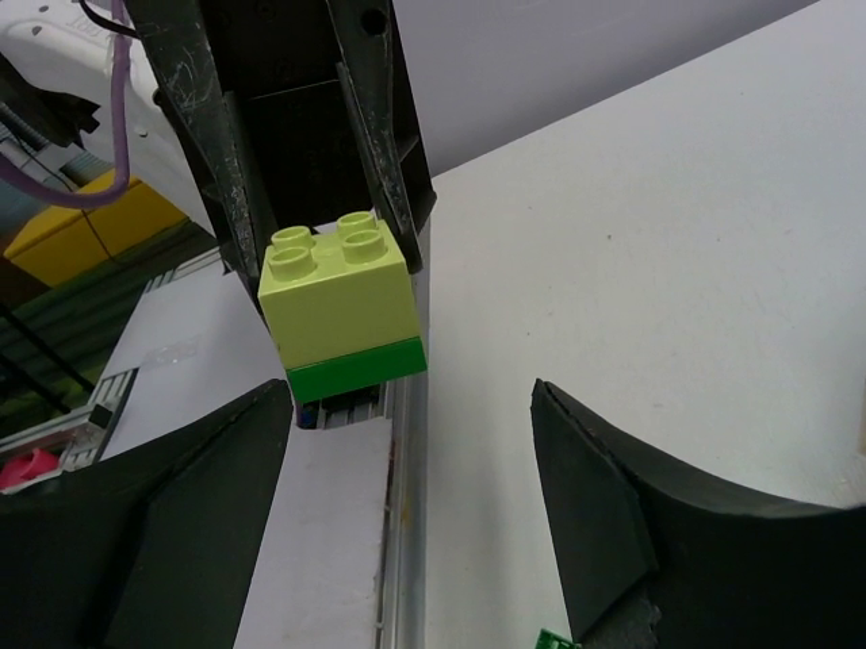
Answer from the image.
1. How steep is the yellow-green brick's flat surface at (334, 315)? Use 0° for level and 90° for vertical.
76 degrees
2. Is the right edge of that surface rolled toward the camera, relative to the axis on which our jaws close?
no
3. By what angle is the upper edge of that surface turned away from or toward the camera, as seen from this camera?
25 degrees toward
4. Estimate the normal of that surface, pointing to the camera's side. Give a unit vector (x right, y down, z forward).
[0.18, 0.44, -0.88]
